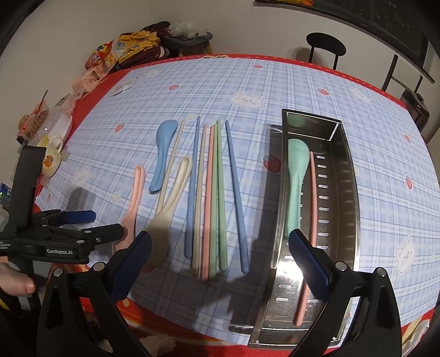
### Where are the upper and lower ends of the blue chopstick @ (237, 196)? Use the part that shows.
(226, 120) and (245, 273)

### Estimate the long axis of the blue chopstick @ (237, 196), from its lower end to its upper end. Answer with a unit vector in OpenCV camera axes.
[-0.07, -0.86, 0.50]

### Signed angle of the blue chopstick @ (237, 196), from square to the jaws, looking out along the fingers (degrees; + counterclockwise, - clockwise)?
6

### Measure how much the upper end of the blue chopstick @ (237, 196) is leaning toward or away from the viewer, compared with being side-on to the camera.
29° away

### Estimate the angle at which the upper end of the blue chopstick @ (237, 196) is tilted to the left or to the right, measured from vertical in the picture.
7° left

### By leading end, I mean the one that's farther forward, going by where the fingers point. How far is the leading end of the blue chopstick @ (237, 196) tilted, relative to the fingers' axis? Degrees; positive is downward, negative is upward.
-47

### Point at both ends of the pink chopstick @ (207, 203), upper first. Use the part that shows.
(212, 125) and (204, 280)

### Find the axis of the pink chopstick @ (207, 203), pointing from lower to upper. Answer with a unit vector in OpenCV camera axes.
[0.02, -0.87, 0.49]

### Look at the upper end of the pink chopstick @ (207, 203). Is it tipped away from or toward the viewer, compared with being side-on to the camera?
away

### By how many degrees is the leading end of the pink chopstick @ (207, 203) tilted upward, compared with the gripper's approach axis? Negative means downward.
47

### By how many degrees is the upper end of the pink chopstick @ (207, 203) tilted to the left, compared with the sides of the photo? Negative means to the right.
-3

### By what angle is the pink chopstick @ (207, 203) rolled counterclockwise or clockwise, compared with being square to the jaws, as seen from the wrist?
2° CW

